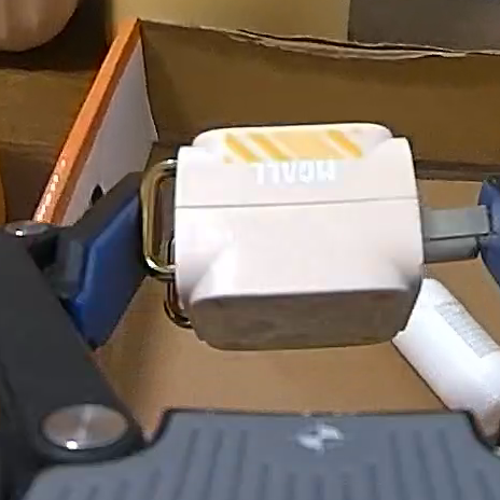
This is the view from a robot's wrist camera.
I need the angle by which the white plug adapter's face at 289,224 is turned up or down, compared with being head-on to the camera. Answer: 23° up
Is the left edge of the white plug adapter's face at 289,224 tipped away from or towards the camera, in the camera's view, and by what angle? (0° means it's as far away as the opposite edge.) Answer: 4° away
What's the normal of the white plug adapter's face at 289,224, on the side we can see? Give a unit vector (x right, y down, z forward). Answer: [-0.11, -0.36, -0.93]
